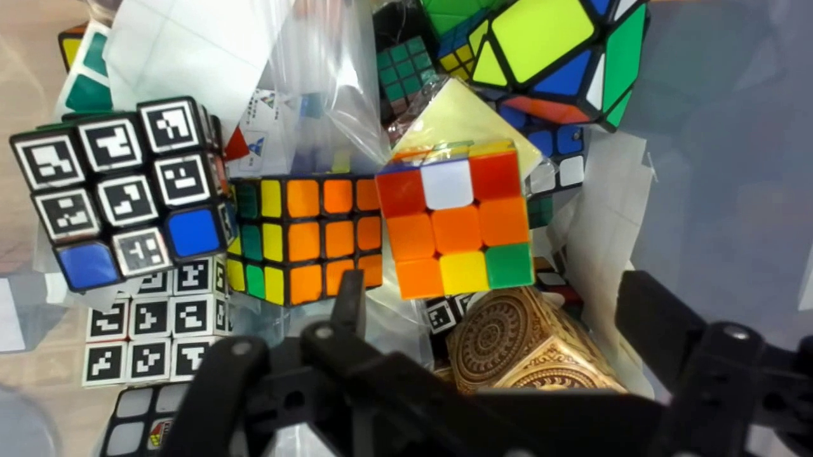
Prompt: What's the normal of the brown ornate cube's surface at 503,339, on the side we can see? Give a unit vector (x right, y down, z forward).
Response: [-0.74, -0.57, -0.35]

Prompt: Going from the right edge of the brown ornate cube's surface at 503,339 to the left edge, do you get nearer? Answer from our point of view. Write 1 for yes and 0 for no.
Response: 0

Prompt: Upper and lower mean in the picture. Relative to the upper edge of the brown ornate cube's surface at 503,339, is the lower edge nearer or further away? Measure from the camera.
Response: Nearer.

